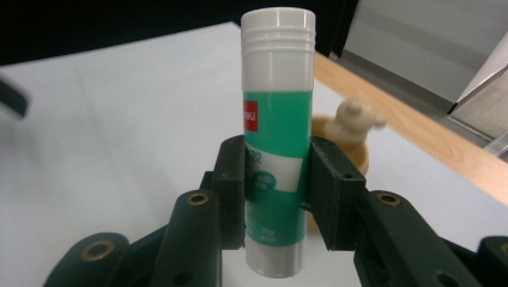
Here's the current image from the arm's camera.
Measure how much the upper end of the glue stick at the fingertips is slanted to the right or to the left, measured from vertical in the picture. to the right by 1 degree
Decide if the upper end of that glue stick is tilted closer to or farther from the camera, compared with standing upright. farther from the camera
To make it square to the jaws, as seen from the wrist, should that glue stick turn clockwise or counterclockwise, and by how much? 0 degrees
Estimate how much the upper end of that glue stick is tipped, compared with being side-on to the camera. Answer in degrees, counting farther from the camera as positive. -17
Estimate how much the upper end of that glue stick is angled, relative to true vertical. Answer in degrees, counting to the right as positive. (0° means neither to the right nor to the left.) -9
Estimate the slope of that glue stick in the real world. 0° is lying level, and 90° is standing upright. 58 degrees
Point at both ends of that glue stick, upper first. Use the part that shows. column 279, row 8 and column 273, row 277
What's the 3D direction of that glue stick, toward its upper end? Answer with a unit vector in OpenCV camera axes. [0.00, -0.97, -0.24]
